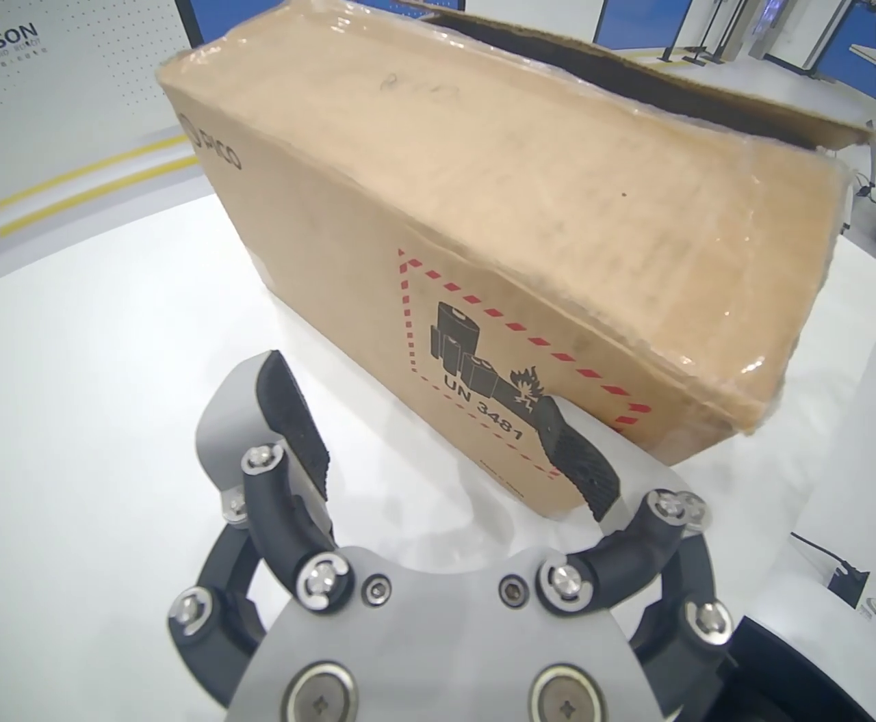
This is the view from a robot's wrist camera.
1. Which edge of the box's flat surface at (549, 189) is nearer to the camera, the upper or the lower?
the lower edge
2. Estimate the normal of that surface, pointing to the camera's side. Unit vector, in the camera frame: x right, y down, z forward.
(-0.06, -0.41, -0.91)
